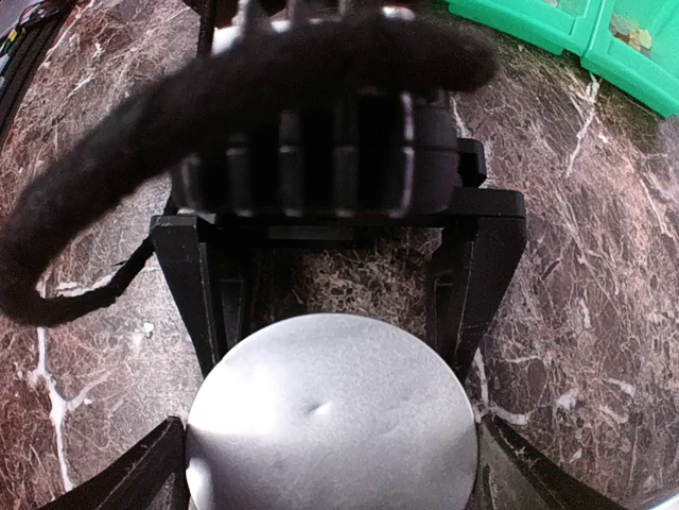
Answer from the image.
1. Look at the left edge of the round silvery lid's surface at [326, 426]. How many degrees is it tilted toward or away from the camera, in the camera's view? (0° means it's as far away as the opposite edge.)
0 degrees
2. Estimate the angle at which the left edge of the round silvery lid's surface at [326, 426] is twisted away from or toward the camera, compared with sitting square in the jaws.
1 degree toward the camera
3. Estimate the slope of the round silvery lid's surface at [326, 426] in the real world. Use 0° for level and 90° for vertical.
2 degrees
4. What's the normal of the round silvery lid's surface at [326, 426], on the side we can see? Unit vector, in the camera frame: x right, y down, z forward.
x=0.03, y=-0.34, z=-0.94
